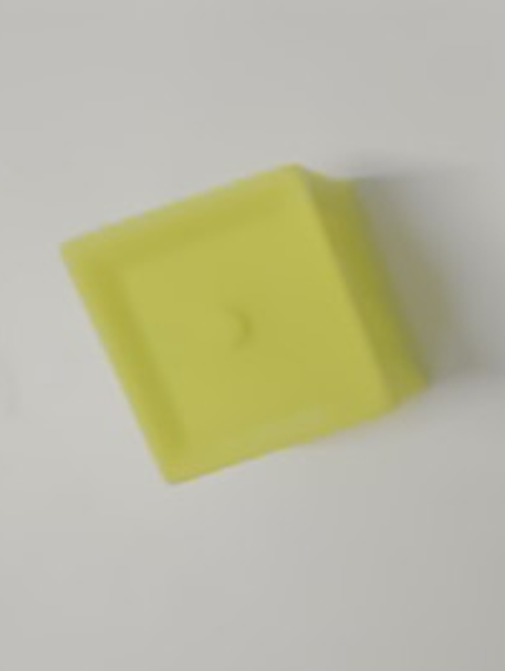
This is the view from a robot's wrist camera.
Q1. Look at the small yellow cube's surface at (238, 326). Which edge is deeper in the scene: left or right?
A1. Left.

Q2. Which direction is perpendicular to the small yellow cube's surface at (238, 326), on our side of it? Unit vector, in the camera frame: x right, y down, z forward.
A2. x=-0.28, y=0.04, z=-0.96

